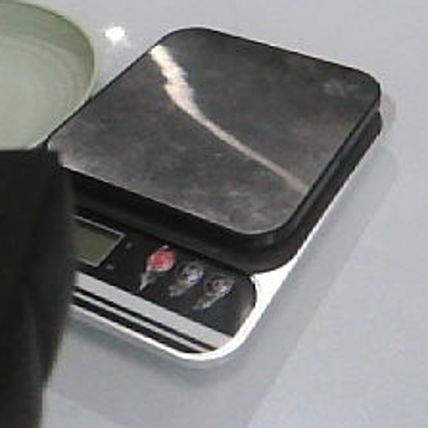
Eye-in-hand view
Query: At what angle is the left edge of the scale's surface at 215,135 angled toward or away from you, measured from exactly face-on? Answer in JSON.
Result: {"direction": "away", "degrees": 4}
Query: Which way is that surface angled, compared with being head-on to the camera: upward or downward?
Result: Up.
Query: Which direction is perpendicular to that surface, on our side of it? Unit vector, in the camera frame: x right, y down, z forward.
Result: (-0.04, -0.74, -0.67)
